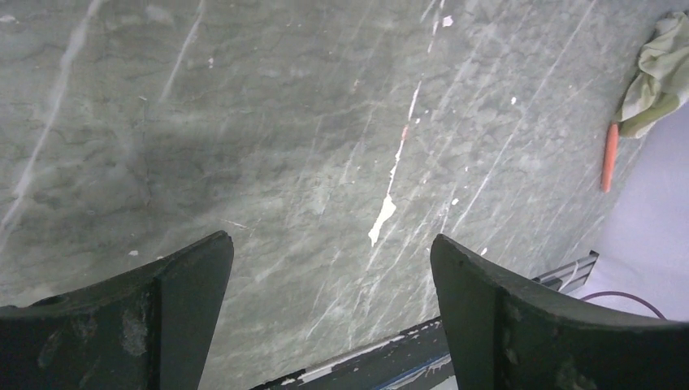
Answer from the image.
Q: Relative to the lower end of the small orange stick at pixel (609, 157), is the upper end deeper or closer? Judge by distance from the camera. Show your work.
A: Ends: upper (615, 122); lower (604, 192)
Axis, lower to upper (right, down, forward): x=-0.42, y=-0.61, z=-0.68
Result: Closer
